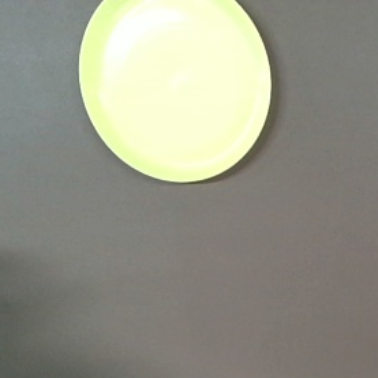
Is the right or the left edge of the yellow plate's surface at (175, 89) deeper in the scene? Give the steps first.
Normal (right, down, forward): [-0.21, 0.12, -0.97]
Result: Left
